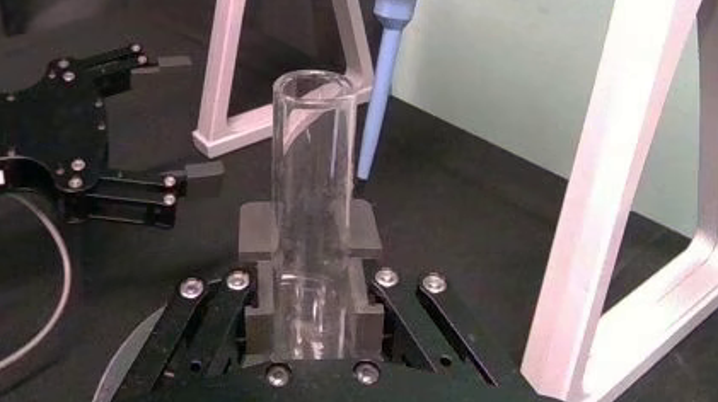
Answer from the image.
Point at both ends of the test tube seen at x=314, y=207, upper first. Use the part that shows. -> x=314, y=70 and x=314, y=359
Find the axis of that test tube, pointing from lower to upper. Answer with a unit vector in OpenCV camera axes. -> x=0.03, y=-0.87, z=-0.49
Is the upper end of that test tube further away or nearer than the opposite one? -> Nearer
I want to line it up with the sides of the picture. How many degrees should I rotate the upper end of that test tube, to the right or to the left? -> 0°
